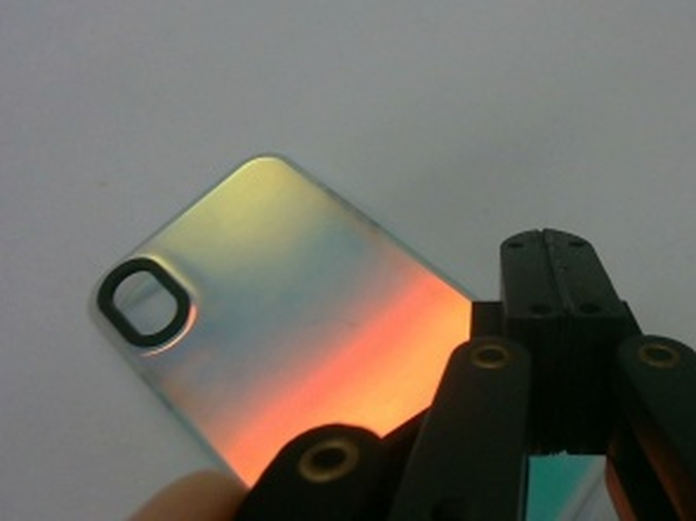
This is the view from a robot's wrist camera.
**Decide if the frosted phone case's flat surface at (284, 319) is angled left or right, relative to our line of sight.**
left

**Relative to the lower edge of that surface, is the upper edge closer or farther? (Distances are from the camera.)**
farther

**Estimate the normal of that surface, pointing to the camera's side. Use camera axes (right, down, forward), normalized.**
x=-0.25, y=-0.49, z=-0.84

